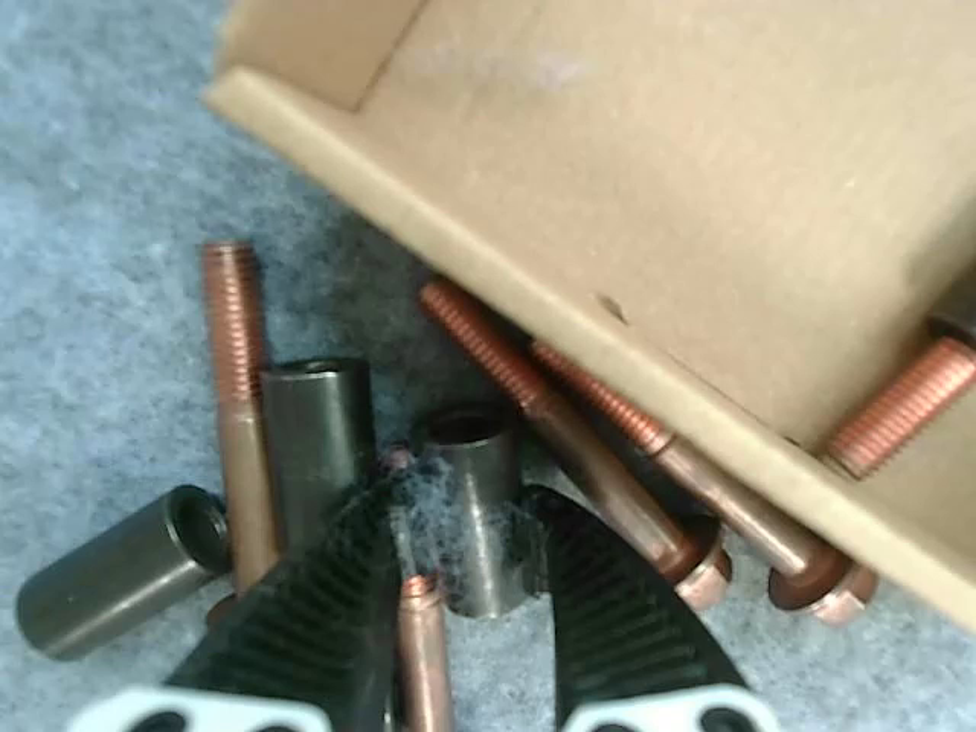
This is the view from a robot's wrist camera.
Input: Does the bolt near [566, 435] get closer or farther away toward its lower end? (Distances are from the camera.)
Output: Farther away.
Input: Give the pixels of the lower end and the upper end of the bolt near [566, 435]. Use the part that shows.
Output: [716, 602] and [429, 282]
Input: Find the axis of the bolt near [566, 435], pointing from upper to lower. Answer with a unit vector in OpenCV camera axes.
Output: [0.67, 0.74, 0.10]
